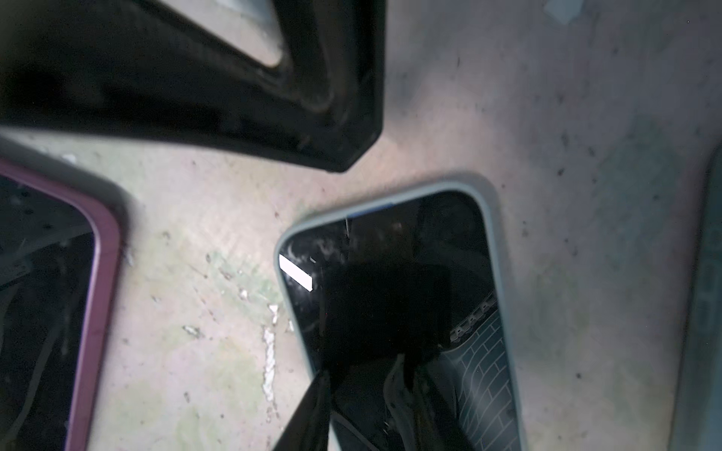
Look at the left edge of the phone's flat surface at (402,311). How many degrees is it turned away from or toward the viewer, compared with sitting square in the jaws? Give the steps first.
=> Normal (right, down, forward): [-0.01, 0.17, -0.99]
Line between the fingertips: [1.00, 0.00, -0.01]
Result: 0 degrees
